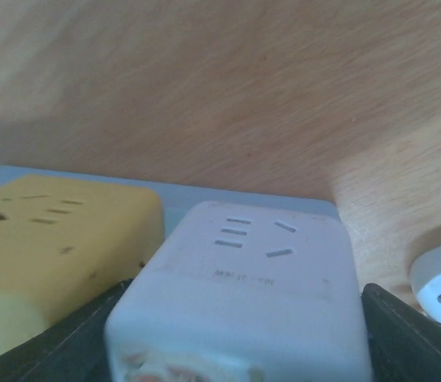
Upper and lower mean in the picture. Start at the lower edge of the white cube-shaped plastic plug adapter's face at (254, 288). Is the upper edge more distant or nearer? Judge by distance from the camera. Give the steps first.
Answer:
Normal (right, down, forward): (0.05, -0.90, -0.43)
Result: More distant.
